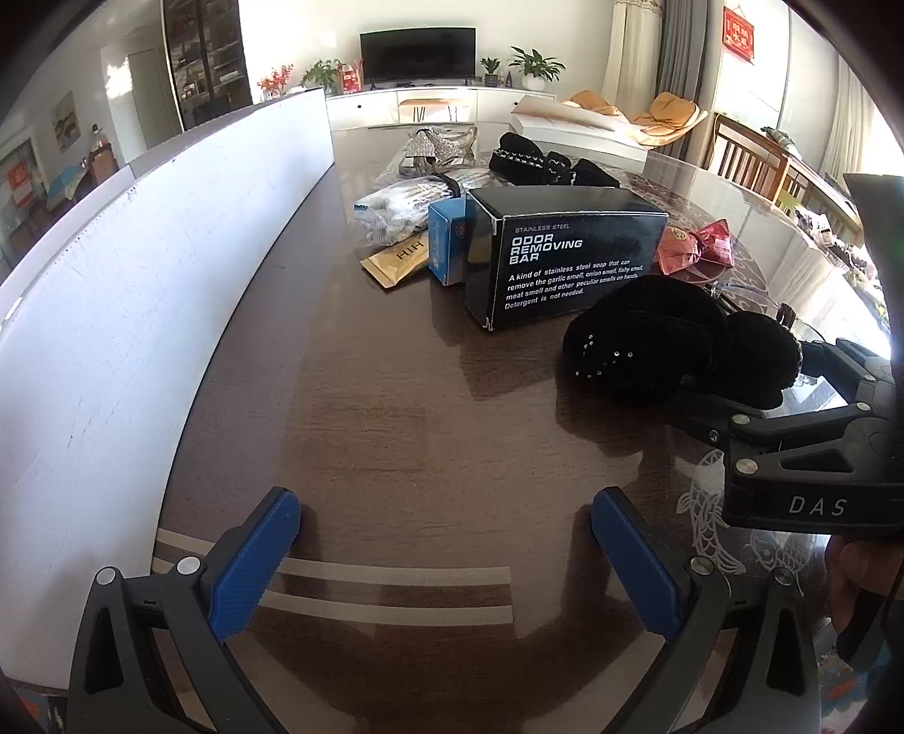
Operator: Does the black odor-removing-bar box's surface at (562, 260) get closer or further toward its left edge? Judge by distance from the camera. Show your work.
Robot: Normal (right, down, forward): x=0.36, y=0.70, z=-0.62
Result: Closer
